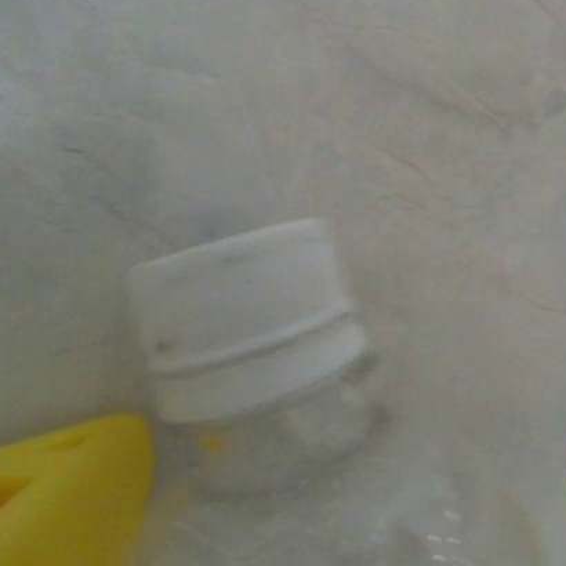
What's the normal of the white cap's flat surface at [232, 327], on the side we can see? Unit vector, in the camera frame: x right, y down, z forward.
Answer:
(0.16, 0.13, -0.98)
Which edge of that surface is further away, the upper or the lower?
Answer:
Lower.
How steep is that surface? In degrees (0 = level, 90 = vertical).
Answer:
10 deg.
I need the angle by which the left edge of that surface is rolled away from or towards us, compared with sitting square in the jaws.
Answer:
Towards by 17 deg.
